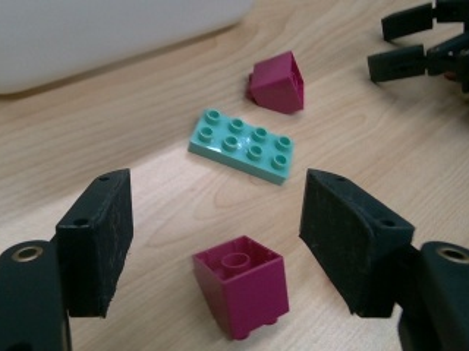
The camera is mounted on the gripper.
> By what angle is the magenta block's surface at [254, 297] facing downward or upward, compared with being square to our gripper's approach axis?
upward by 7 degrees
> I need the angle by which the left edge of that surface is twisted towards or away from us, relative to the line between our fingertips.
towards us by 18 degrees
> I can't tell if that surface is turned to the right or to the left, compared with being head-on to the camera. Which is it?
to the right
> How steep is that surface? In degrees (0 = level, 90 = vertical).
43 degrees
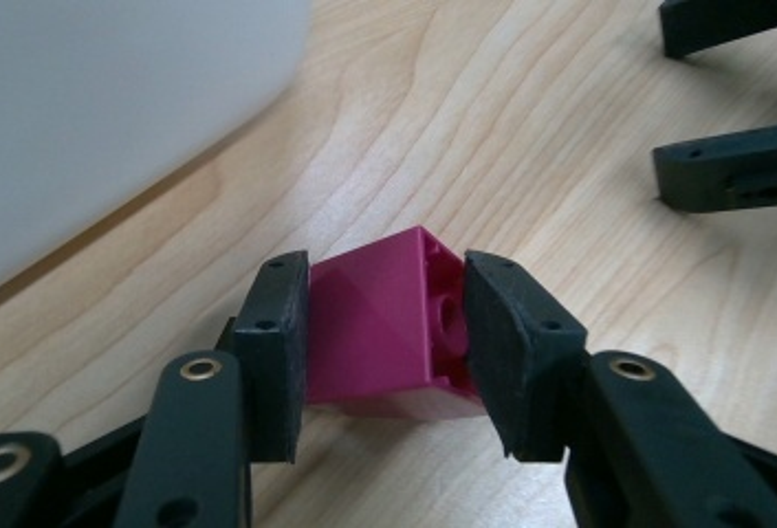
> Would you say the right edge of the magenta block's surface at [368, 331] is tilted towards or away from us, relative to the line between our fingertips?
towards us
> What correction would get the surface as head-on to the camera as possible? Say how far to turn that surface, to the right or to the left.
turn it to the right by 38 degrees
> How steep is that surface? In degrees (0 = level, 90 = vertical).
47 degrees
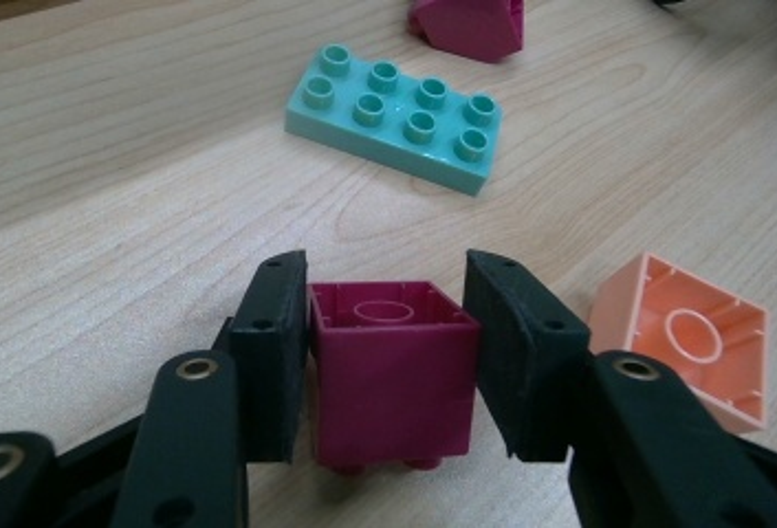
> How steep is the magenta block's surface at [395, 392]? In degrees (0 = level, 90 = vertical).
39 degrees
